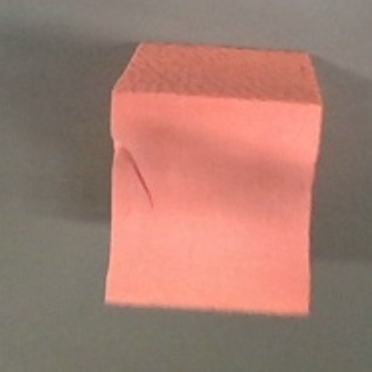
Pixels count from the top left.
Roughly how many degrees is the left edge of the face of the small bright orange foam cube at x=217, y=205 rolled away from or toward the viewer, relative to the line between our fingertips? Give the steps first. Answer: Normal (right, down, forward): [-0.07, 0.40, -0.91]
Line between the fingertips: [1.00, -0.01, -0.08]
Result: 0 degrees
